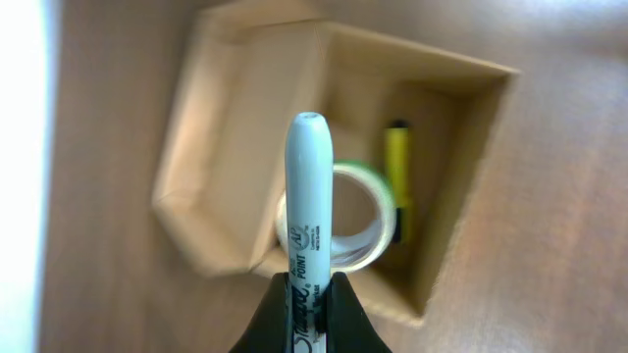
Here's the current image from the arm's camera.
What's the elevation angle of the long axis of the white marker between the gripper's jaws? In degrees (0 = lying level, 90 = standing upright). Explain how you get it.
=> Ends: upper <309, 113>; lower <309, 352>
Axis, lower to upper (right, down, forward): [0.00, -0.96, -0.29]
Up: [-0.16, 0.08, -0.98]
Result: 12°
